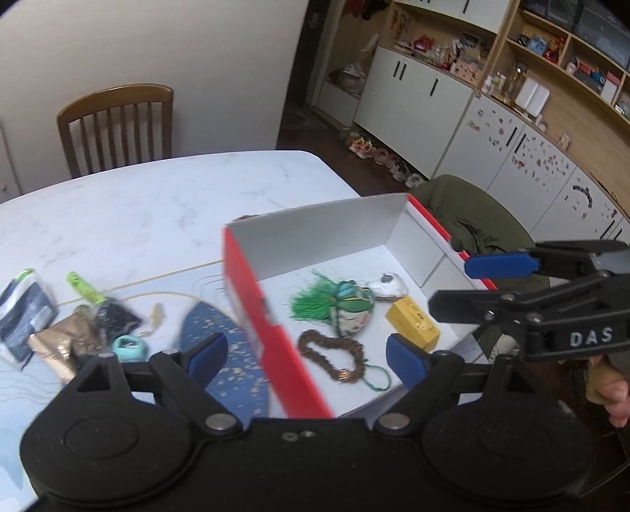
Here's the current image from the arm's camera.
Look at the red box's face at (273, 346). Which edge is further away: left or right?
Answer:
Left.
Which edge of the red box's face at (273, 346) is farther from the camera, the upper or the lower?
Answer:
Lower.
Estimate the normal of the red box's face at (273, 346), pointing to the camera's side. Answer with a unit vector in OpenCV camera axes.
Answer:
[-0.83, 0.24, -0.50]
